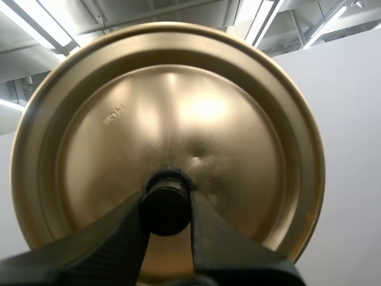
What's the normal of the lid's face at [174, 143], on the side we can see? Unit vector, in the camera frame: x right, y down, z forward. x=-0.01, y=0.05, z=-1.00
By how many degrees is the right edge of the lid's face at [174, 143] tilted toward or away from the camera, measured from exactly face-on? 5 deg toward the camera.
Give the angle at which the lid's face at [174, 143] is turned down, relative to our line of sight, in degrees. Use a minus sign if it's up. 3
